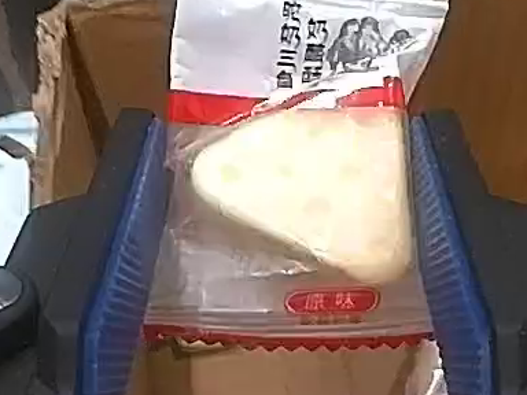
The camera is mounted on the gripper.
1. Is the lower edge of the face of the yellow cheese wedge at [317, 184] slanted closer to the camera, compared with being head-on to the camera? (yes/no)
Yes.
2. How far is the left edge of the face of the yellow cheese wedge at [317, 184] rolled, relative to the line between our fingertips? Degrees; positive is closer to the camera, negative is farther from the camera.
-1
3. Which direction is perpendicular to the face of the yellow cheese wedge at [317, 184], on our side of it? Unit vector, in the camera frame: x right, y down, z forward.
x=-0.04, y=-0.30, z=-0.95
